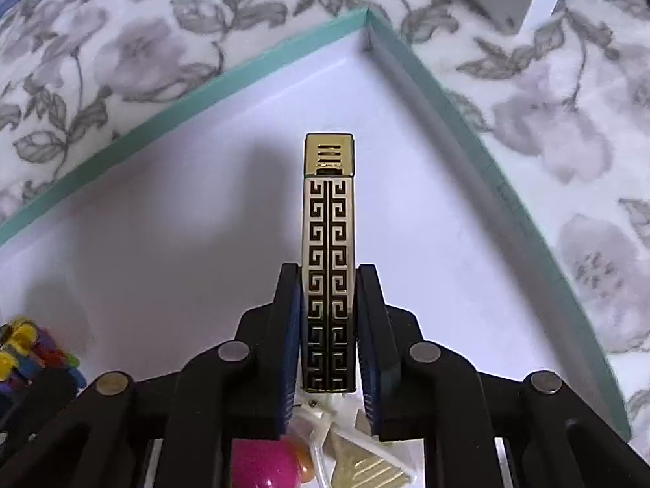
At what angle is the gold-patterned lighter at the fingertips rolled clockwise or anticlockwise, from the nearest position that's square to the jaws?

Clockwise by 1°

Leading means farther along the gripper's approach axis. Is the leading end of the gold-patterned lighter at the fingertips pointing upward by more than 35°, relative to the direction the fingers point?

Yes

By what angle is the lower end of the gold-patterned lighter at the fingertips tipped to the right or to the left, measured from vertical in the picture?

0°

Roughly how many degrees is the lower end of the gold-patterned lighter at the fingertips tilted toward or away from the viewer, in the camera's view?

Toward by 6°

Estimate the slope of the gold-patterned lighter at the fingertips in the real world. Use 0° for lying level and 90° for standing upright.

1°

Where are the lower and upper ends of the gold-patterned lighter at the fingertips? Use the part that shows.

(327, 392) and (329, 133)

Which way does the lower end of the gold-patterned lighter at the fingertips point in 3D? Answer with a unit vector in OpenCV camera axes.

x=-0.01, y=0.99, z=-0.15

